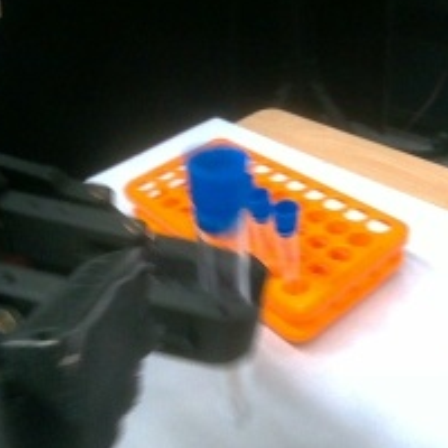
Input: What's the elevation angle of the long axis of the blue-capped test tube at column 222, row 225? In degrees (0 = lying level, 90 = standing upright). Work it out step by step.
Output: Ends: upper column 218, row 147; lower column 226, row 302
Axis, lower to upper (right, down, forward): x=-0.04, y=-0.87, z=-0.50
Up: x=-0.16, y=-0.79, z=-0.59
Result: 81°
